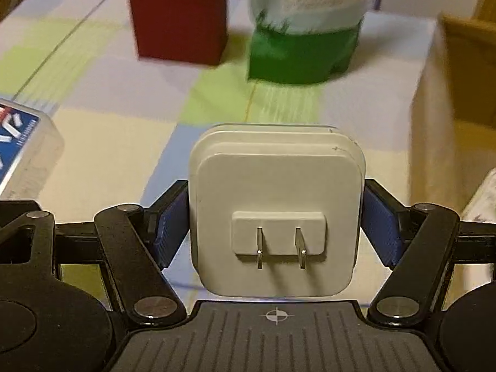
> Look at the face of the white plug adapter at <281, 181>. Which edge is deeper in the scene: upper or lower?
Lower.
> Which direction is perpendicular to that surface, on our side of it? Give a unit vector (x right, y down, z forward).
x=-0.02, y=0.33, z=-0.94
